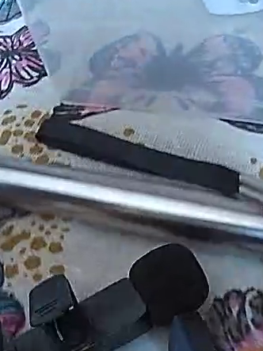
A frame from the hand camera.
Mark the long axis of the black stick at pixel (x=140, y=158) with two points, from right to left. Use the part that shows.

(x=242, y=187) and (x=37, y=130)

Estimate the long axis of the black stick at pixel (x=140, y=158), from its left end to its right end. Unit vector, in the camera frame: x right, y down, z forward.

x=0.85, y=0.26, z=-0.47

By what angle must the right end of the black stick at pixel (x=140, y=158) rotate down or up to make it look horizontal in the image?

turn it up by 16 deg

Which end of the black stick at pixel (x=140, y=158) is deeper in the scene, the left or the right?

the left end

